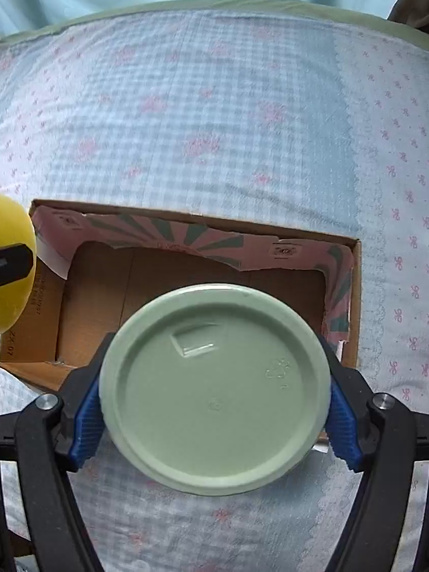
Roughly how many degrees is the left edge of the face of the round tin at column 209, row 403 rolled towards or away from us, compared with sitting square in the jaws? 1 degree towards.
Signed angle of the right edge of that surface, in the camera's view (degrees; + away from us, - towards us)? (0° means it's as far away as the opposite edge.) 0
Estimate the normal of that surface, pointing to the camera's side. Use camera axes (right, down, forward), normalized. x=0.02, y=-0.11, z=-0.99
